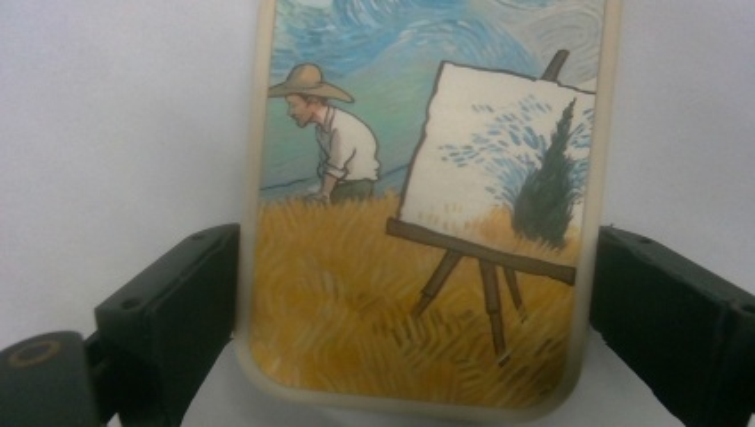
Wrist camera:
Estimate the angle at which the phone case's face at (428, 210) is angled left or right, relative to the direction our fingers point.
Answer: 1 deg left
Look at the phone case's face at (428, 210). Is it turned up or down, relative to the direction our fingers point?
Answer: Up
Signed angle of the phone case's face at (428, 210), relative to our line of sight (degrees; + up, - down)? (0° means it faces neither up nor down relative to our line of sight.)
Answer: -2
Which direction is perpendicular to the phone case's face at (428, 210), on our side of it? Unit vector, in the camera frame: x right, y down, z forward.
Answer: (-0.01, 0.04, -1.00)
